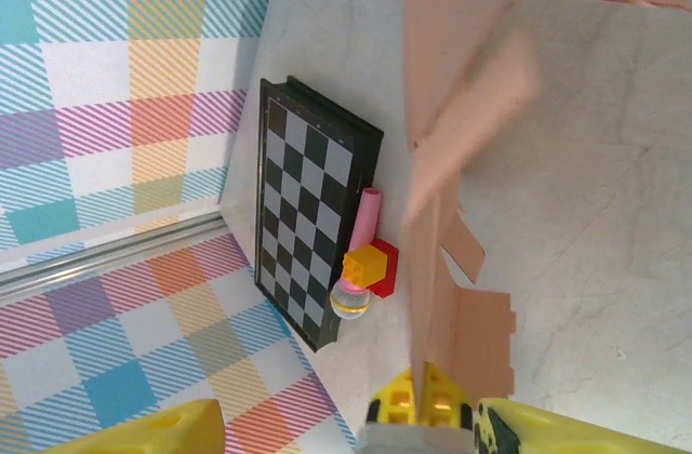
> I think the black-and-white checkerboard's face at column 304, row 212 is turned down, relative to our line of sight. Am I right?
yes
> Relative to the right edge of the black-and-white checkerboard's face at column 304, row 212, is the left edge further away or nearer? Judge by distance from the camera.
further away
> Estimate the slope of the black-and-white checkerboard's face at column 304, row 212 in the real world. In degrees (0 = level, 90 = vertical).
0 degrees
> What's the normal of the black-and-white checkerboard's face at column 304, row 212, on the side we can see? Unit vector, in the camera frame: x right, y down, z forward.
x=-0.75, y=0.28, z=-0.59
